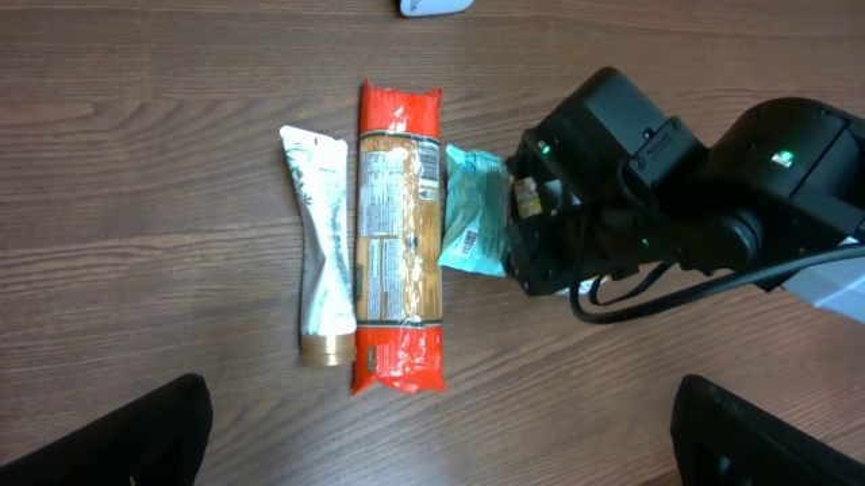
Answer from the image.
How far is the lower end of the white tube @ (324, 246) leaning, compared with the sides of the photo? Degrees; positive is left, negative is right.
-2
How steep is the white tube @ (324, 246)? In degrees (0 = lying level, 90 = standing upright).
2°
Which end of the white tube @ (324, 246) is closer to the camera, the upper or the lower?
lower
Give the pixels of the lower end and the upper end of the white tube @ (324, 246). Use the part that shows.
(328, 365) and (321, 126)
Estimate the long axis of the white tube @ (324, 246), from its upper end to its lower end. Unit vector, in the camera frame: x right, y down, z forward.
(0.07, 0.98, -0.16)
